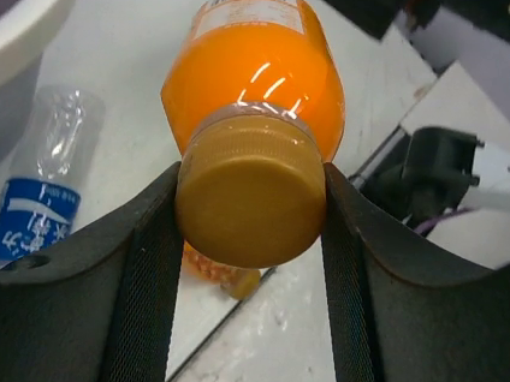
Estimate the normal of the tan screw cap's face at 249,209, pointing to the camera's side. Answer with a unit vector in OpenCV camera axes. [-0.05, 0.57, -0.82]
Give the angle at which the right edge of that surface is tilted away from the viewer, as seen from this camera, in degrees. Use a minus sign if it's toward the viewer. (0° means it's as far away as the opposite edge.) -4
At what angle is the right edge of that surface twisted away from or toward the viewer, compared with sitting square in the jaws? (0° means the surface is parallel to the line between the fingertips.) 1 deg toward
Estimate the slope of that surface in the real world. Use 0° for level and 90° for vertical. 55 deg
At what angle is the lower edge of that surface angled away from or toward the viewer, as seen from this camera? 37 deg away
